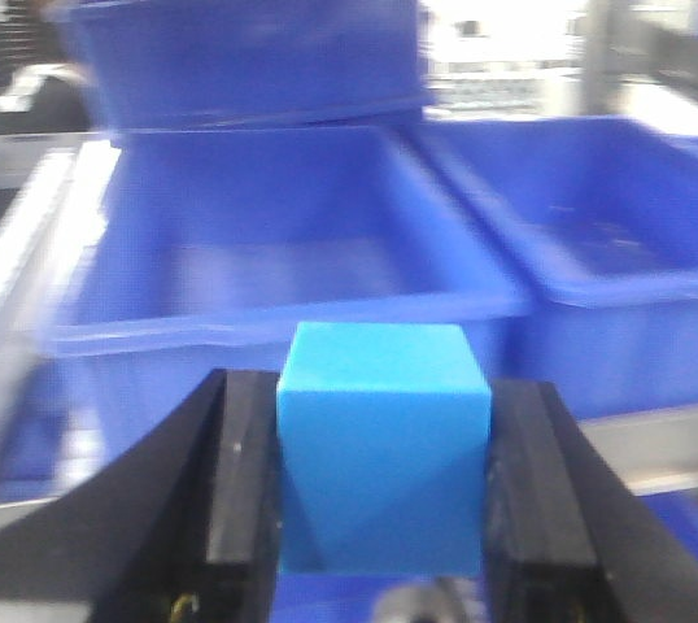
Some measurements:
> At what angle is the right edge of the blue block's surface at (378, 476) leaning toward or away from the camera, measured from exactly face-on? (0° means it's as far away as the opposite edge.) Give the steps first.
Normal (right, down, forward): [0.01, 0.40, -0.92]
Result: 3 degrees away
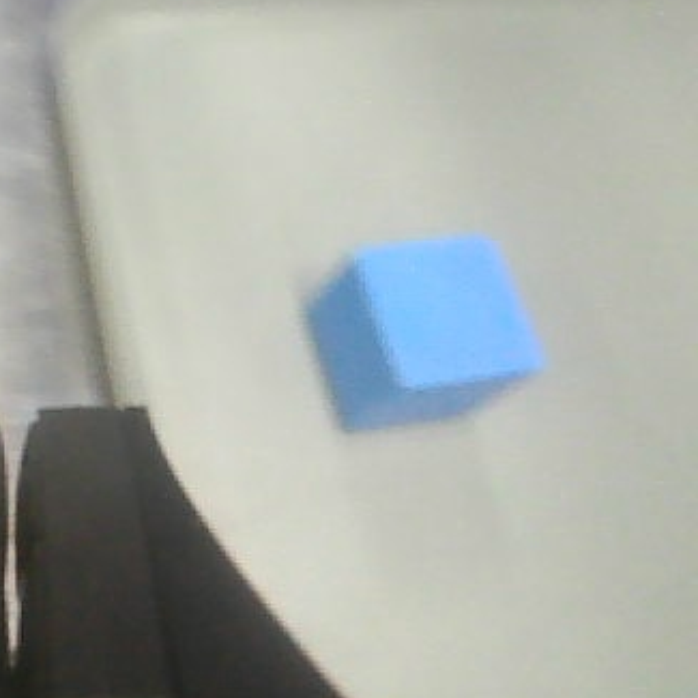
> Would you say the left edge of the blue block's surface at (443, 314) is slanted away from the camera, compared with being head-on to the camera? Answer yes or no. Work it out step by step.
Normal (right, down, forward): [0.35, -0.42, -0.83]
Result: no
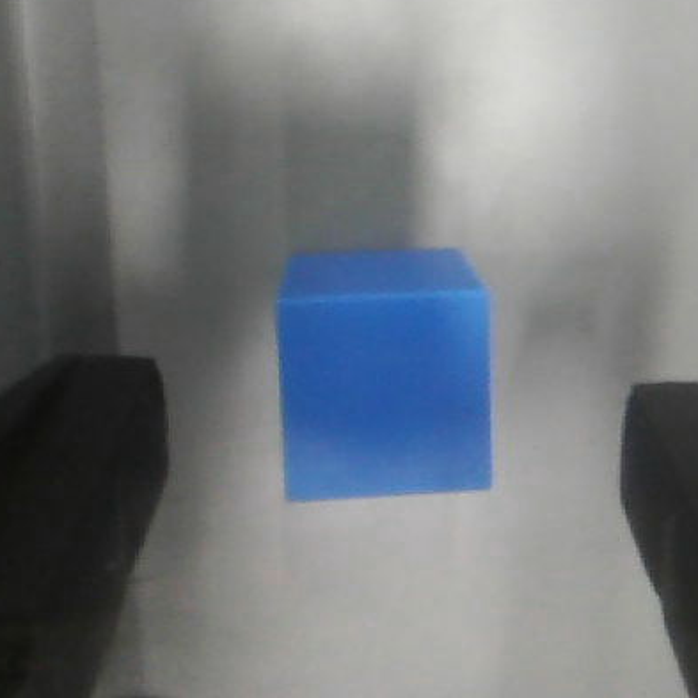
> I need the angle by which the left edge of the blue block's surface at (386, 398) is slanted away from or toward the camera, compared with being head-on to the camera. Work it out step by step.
Normal (right, down, forward): [0.05, 0.22, -0.97]
Result: 5 degrees toward
